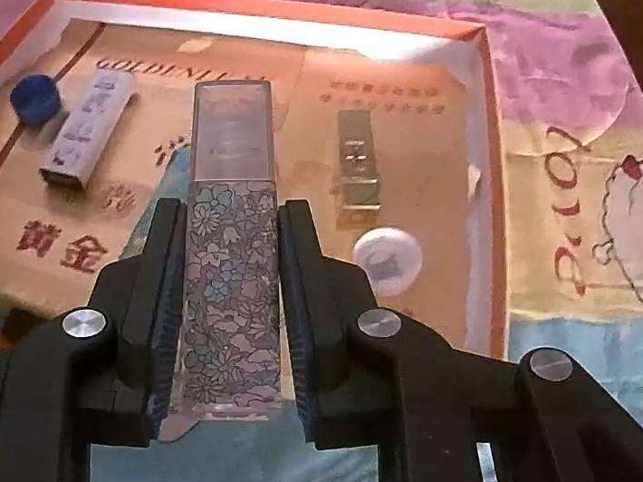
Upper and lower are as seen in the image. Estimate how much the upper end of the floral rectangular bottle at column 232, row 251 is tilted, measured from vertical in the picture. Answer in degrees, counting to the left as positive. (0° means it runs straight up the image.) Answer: 1
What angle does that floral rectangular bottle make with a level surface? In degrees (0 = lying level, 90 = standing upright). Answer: 8°
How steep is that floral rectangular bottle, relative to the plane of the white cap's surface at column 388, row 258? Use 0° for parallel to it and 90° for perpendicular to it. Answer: 0°
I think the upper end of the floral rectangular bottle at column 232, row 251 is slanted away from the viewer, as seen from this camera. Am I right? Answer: yes
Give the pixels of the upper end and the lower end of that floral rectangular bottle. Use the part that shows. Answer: column 230, row 80 and column 234, row 420
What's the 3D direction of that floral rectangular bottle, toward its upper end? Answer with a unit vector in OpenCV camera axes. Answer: x=-0.10, y=-0.90, z=0.42
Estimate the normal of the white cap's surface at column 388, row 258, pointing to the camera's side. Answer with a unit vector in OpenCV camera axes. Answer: x=-0.04, y=-0.42, z=-0.90
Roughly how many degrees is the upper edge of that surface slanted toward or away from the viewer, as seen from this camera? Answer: 23° away from the viewer
